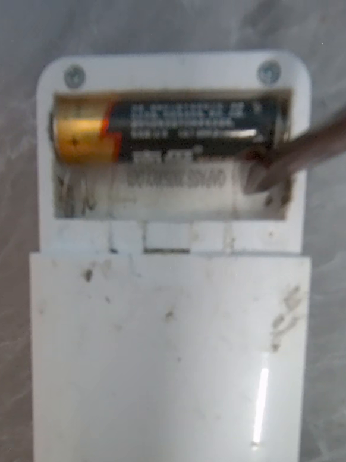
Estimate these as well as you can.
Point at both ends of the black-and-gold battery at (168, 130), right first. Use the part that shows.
(285, 126) and (52, 134)
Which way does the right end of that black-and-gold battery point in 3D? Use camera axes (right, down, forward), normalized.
[1.00, 0.00, -0.08]
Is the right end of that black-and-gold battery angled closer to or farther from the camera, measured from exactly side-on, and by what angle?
5° closer
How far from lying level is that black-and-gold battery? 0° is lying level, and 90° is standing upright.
17°
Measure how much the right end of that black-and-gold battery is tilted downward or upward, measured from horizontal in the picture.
2° up
